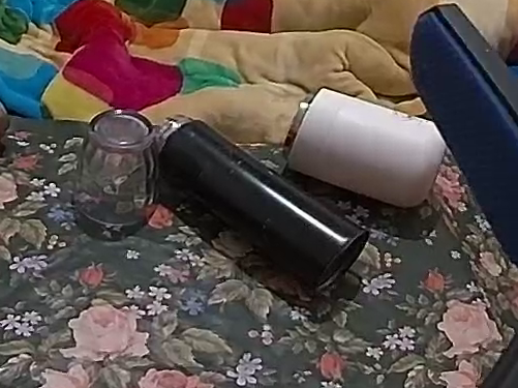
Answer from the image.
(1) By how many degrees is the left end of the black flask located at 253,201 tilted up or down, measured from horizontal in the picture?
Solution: up by 37°
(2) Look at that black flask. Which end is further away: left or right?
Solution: left
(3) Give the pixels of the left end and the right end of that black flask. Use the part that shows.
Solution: 160,128 and 350,269
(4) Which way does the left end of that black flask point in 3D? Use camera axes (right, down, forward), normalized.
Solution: [-0.72, -0.57, 0.40]
